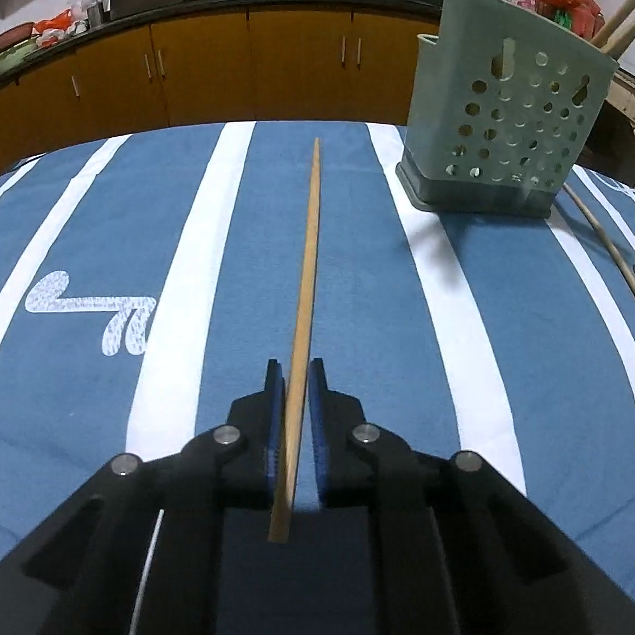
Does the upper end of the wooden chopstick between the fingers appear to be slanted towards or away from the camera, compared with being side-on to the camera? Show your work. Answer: Ends: upper (x=319, y=138); lower (x=281, y=543)
Axis, lower to upper (right, down, forward): x=0.05, y=-0.81, z=0.58
Result: away from the camera
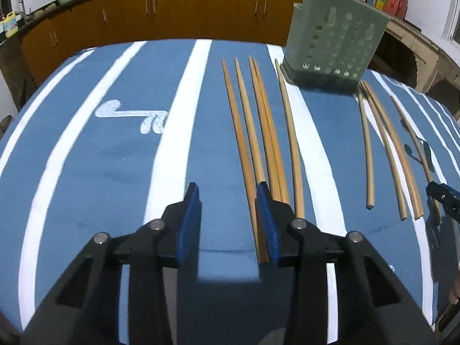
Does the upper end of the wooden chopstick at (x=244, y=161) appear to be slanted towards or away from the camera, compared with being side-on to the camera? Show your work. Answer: Ends: upper (x=223, y=59); lower (x=263, y=263)
Axis, lower to upper (right, down, forward): x=-0.12, y=-0.86, z=0.50
Result: away from the camera
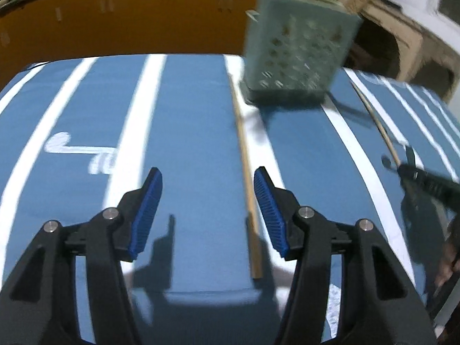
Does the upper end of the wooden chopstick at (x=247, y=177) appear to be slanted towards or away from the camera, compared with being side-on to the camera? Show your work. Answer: Ends: upper (x=230, y=74); lower (x=258, y=278)
Axis, lower to upper (right, down, forward): x=-0.07, y=-0.84, z=0.54
Result: away from the camera
